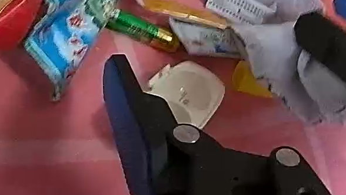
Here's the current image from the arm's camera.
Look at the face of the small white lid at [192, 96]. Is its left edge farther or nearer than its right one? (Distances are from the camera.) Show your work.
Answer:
Normal (right, down, forward): [0.50, -0.49, -0.71]
Result: Nearer.
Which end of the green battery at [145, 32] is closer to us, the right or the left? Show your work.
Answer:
Ends: left [109, 16]; right [180, 47]
Axis, right to left (right, down, forward): [-0.86, -0.35, -0.38]
Result: Left.
